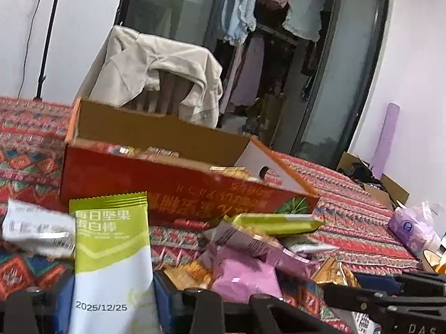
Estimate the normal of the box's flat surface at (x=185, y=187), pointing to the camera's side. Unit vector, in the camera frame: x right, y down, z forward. [0.35, 0.44, -0.83]
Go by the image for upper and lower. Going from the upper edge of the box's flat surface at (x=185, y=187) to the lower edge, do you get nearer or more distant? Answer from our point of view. more distant
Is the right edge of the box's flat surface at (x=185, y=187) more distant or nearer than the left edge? more distant
